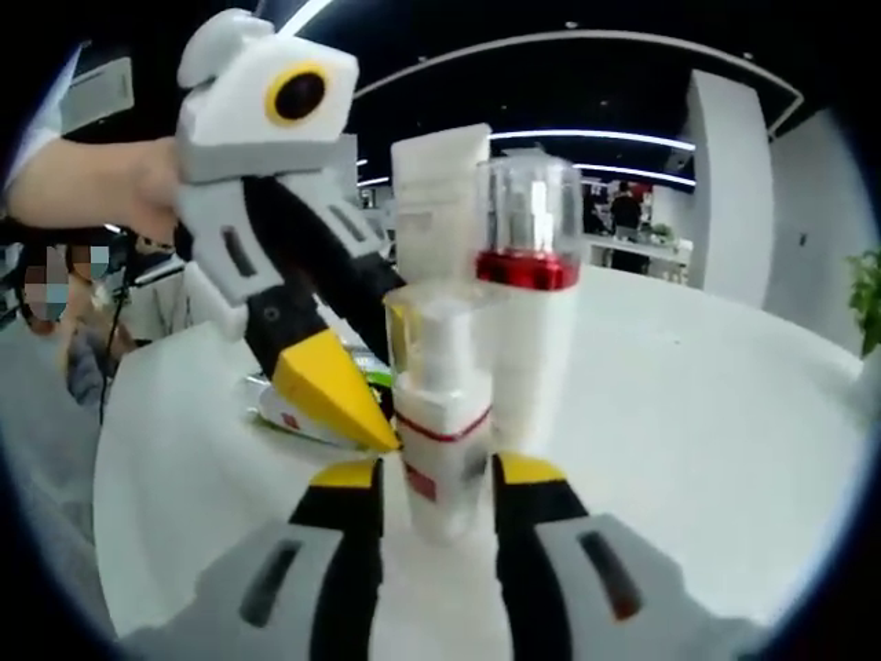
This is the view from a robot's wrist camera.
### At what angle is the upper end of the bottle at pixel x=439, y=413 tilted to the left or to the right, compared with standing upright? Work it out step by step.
Ends: upper x=432, y=281; lower x=447, y=543
Axis, lower to upper (right, down, forward): (-0.05, -0.95, -0.30)
Up: (-0.02, -0.92, -0.39)
Result: To the left by 1 deg

